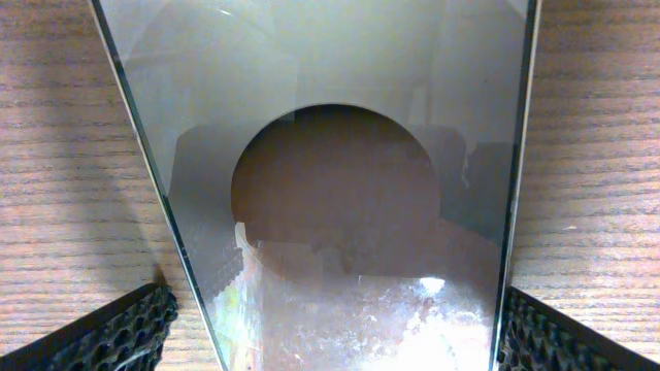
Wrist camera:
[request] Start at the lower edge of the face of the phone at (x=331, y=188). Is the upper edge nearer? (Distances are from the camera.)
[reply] yes
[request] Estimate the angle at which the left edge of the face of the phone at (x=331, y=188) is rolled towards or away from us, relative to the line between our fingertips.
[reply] 1° away
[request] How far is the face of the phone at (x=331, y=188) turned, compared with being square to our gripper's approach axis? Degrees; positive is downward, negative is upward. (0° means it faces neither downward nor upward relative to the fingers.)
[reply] -4
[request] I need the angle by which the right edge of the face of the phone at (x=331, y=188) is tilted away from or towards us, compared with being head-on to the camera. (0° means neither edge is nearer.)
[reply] 1° towards
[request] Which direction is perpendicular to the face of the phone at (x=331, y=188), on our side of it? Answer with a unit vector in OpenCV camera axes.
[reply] [-0.02, 0.38, -0.92]
